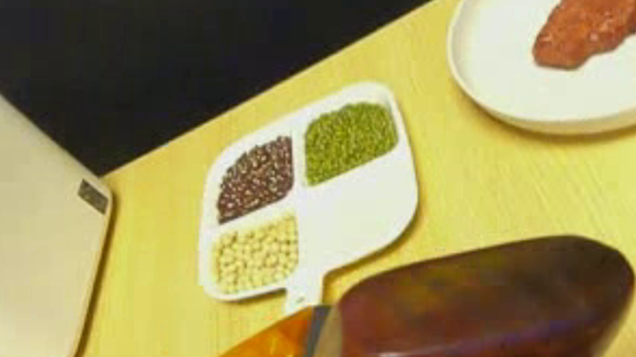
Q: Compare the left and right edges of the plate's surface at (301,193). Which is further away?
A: the left edge
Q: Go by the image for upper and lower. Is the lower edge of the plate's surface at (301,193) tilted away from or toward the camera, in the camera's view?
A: toward the camera
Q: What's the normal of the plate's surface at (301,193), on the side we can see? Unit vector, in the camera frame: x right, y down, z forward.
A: [-0.54, -0.56, -0.63]
